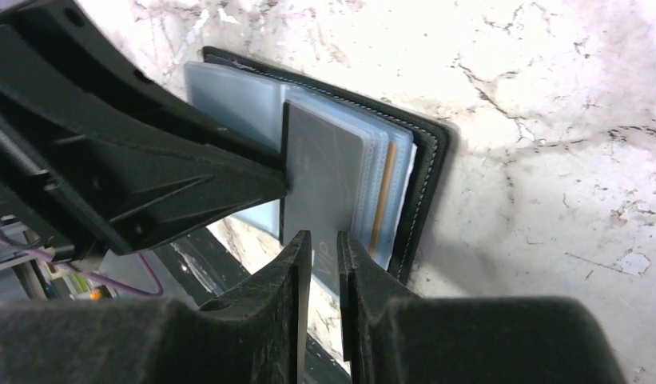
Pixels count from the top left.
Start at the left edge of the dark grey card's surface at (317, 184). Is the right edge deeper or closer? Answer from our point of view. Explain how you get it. Normal (right, down, forward): (-0.73, 0.29, -0.62)
Result: closer
